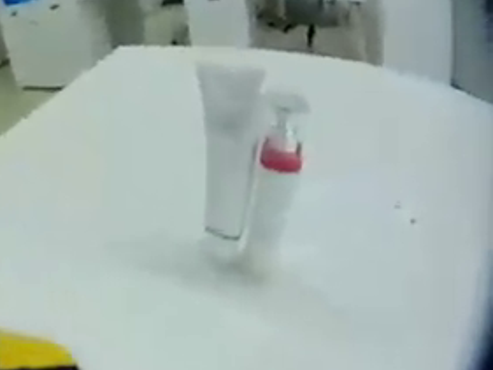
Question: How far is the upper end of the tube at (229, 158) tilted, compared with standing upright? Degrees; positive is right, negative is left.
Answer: -2

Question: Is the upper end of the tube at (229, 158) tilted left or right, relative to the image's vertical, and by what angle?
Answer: right by 1 degree

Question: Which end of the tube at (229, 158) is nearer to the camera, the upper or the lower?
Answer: the upper end

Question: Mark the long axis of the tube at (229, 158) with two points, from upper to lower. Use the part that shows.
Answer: (224, 62) and (220, 255)

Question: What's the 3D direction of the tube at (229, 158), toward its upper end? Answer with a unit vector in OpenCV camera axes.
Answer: [0.07, -0.85, -0.52]

